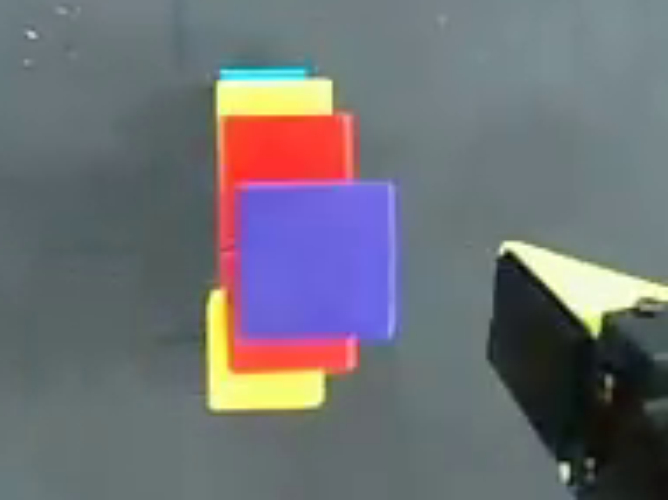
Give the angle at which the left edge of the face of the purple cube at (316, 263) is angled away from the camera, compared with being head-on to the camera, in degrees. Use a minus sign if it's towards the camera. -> -8
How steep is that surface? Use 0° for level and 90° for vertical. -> 10°
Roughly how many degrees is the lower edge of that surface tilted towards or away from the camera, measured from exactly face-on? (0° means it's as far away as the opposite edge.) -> towards by 2°
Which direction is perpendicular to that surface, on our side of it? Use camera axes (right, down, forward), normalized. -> (0.16, -0.05, -0.99)
